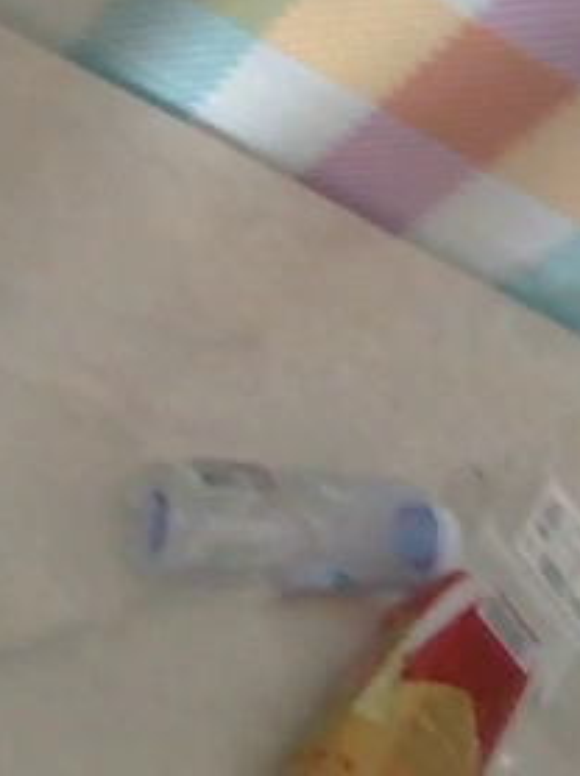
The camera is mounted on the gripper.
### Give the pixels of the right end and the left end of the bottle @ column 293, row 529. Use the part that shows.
column 458, row 544 and column 131, row 514

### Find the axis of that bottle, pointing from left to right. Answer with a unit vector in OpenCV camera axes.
(0.80, 0.13, 0.59)

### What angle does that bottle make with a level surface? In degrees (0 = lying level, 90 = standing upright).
1°

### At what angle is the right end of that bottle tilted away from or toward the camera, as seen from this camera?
Away from the camera by 38°

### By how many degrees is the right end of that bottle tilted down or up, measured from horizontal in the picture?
Down by 5°

